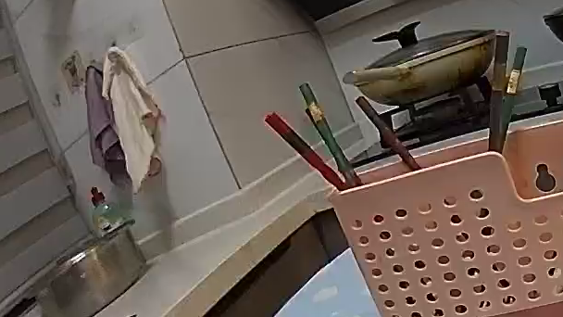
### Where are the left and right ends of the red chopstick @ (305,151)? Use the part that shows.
(267,114) and (344,189)

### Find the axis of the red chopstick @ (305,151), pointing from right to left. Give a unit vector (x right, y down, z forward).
x=-0.71, y=-0.68, z=-0.21

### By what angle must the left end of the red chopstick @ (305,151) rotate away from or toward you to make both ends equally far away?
turn it 13 deg away from me

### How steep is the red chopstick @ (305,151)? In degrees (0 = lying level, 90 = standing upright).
67 deg

